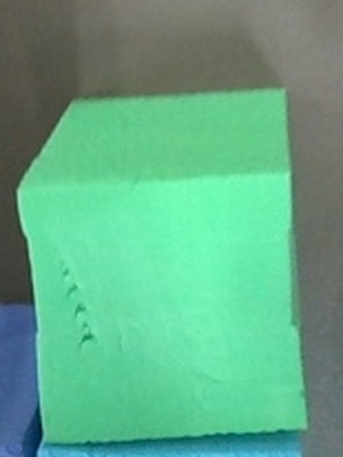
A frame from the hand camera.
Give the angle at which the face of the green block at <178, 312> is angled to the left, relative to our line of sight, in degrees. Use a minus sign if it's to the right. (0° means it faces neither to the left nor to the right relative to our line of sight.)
4

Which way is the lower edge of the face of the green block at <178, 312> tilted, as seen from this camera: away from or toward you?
away

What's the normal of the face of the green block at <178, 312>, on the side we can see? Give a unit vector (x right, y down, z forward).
[-0.07, 0.39, -0.92]

